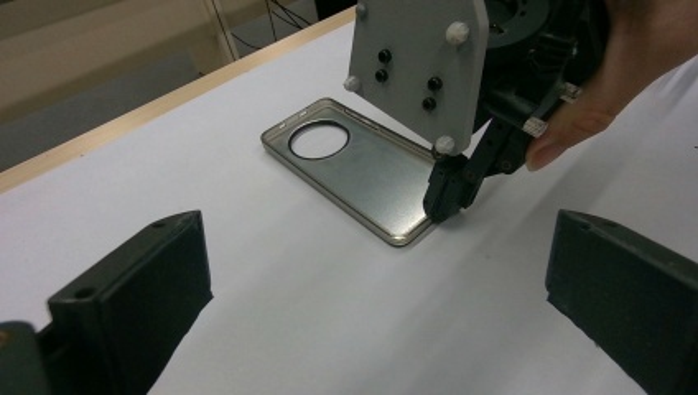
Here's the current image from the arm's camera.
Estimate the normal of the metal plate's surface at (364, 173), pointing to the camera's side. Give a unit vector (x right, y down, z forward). [-0.13, -0.70, -0.71]
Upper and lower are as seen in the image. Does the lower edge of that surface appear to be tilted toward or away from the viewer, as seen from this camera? Toward.
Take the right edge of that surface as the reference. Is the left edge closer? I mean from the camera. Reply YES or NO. NO
